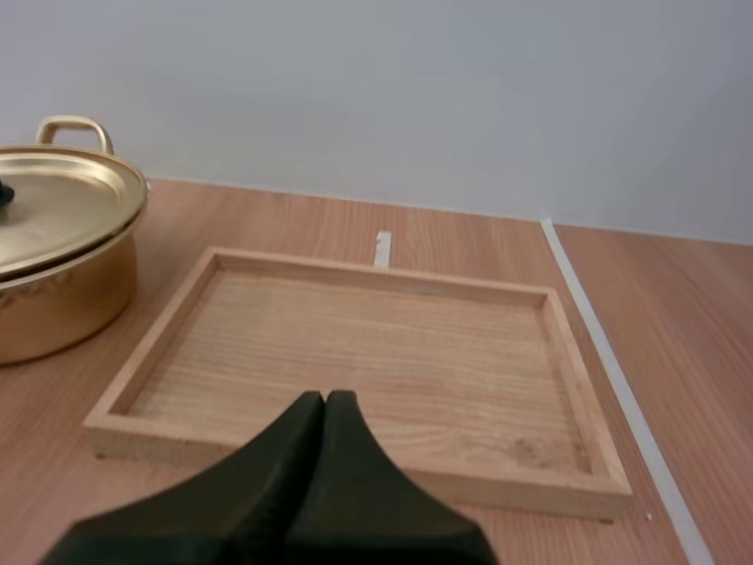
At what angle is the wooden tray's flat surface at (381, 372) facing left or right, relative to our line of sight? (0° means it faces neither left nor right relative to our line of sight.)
7° right
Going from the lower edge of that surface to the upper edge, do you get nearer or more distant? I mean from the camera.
more distant
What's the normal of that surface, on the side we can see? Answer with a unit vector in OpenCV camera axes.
x=0.08, y=-0.79, z=-0.60
